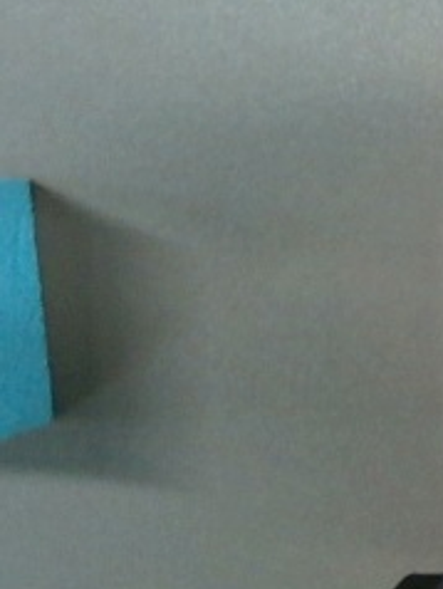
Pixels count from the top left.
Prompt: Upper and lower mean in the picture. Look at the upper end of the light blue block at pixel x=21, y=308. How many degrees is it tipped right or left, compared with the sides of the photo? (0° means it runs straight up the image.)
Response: 3° left

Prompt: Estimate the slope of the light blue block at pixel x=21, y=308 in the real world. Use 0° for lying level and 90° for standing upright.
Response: 6°

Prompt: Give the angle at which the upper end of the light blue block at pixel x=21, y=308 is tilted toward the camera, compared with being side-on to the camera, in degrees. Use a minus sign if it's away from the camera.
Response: 2

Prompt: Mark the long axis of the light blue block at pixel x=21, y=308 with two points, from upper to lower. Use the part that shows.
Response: x=14, y=181 and x=27, y=436

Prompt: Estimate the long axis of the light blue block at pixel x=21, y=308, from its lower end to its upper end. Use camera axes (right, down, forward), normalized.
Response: x=-0.04, y=-1.00, z=-0.04

